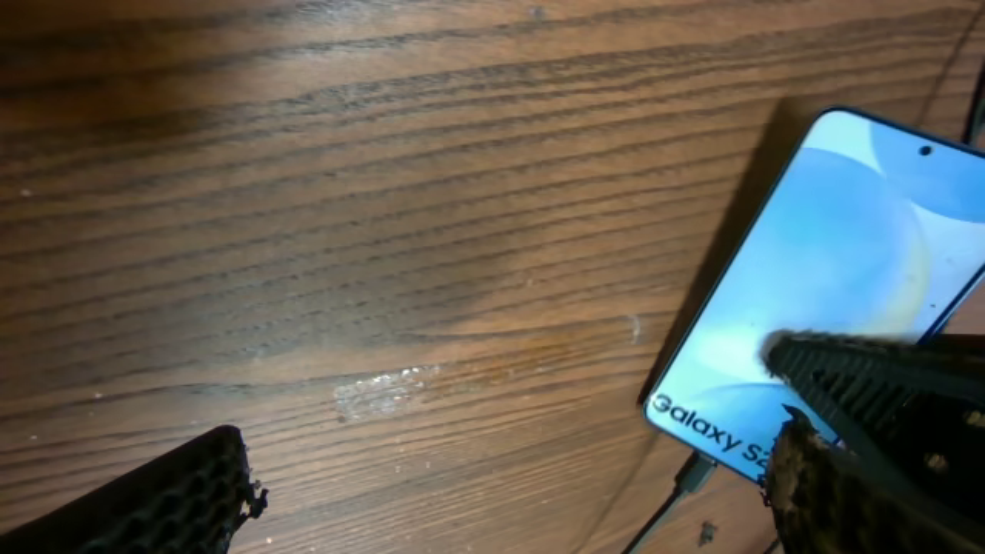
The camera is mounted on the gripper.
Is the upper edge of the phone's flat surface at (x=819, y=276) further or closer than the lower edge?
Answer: closer
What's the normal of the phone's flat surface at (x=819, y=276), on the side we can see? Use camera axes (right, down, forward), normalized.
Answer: (-0.30, 0.36, -0.88)
